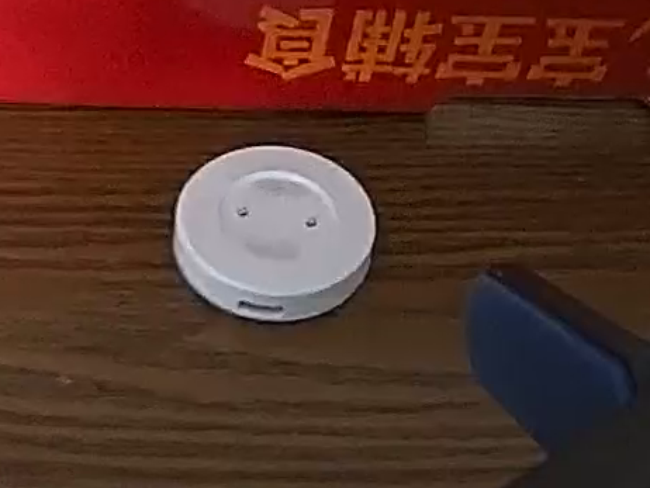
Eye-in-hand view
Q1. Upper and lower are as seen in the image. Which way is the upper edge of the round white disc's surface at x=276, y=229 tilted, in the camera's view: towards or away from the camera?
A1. Away from the camera

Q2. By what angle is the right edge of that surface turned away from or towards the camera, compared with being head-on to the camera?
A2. Away from the camera by 6°

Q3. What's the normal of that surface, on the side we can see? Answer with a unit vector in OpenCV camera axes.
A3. (0.12, -0.62, -0.78)

